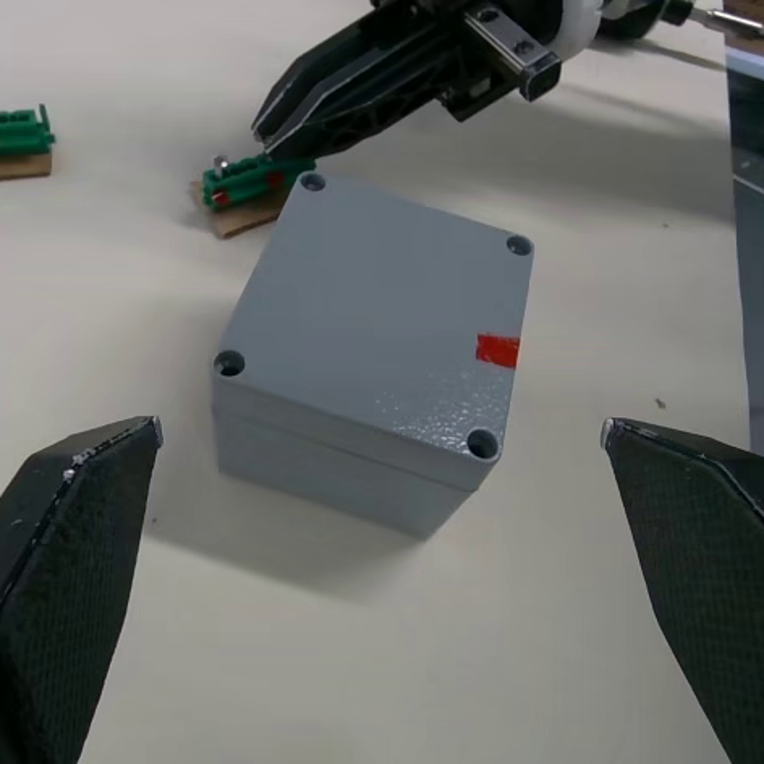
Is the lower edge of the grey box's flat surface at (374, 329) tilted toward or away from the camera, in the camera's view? Toward.
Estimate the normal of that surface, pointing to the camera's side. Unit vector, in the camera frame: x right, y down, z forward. x=0.21, y=-0.51, z=-0.84
